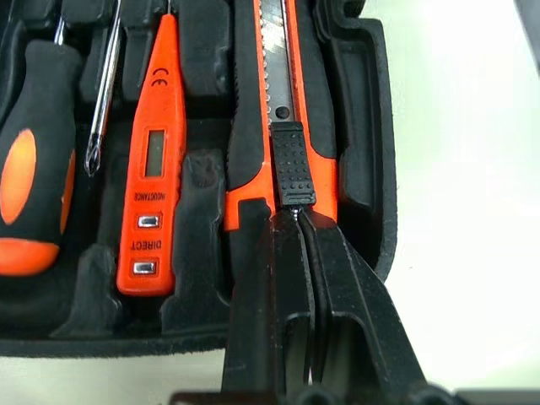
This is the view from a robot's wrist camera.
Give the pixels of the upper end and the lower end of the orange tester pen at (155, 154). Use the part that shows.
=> (172, 2) and (142, 295)
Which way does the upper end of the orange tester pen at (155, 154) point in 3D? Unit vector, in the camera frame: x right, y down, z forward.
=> [-0.02, -0.94, 0.33]
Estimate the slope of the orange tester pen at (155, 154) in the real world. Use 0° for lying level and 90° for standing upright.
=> 2°.
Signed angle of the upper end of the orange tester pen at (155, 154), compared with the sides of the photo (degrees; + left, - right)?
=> -6
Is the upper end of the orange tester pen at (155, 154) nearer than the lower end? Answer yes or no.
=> No.
